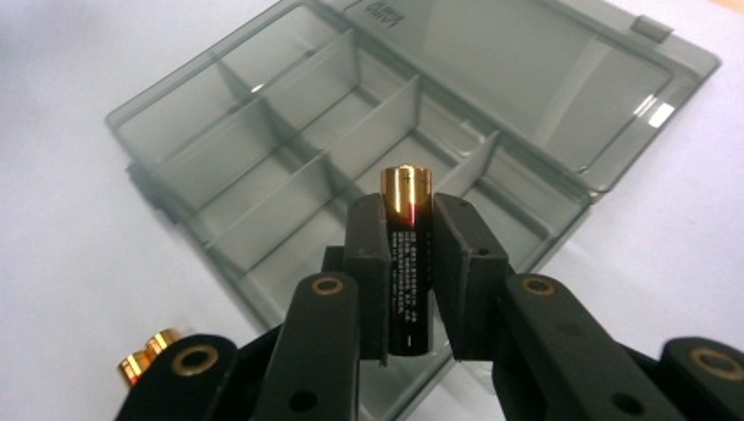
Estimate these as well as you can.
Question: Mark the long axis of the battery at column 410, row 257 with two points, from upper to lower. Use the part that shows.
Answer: column 406, row 165 and column 413, row 355

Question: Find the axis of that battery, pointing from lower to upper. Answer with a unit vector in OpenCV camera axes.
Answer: (-0.02, -0.99, 0.16)

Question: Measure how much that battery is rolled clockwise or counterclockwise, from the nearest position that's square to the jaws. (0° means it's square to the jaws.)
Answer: CCW by 2°

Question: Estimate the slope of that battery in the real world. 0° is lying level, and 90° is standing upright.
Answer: 14°

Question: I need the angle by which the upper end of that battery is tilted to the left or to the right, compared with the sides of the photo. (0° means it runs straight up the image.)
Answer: left by 2°

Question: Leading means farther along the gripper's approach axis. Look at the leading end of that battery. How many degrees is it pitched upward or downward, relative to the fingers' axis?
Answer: up by 63°

